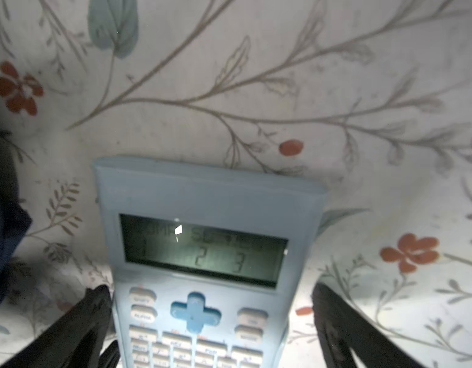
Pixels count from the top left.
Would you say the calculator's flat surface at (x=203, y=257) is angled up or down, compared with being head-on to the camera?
down

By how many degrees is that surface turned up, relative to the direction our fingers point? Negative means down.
5

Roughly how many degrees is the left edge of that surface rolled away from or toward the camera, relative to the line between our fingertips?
8° away from the camera

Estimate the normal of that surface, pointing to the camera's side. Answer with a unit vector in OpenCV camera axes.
[-0.03, 0.38, -0.92]

